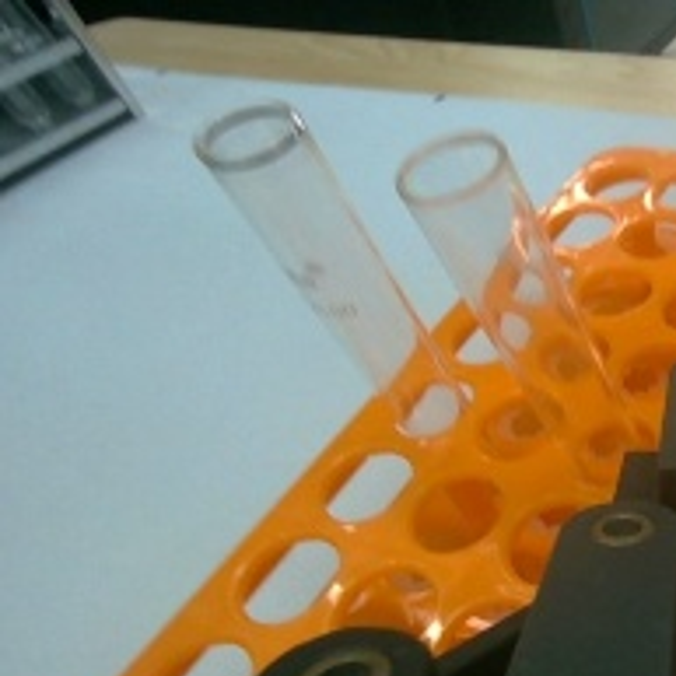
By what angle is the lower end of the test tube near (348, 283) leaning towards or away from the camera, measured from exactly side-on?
37° away
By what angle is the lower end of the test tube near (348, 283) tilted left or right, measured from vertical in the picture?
35° right
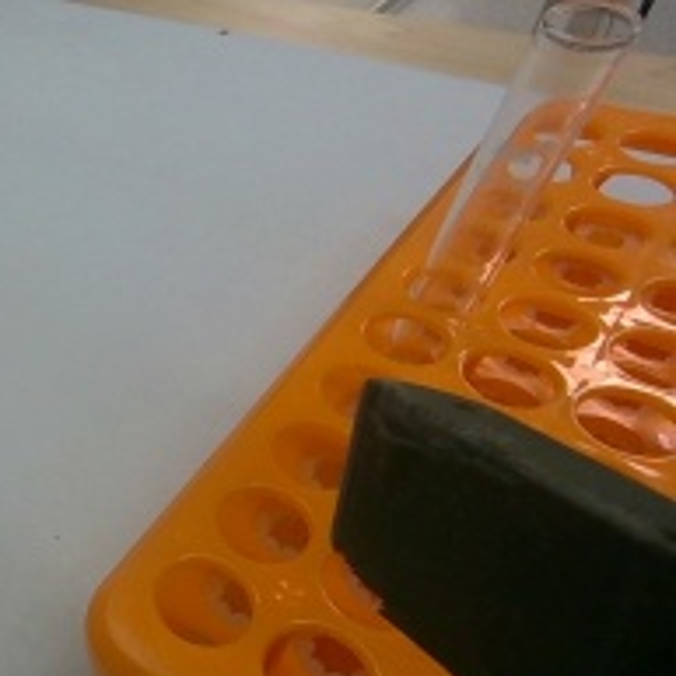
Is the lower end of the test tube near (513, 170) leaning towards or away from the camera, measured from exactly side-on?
away
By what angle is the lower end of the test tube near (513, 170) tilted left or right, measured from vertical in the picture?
29° left
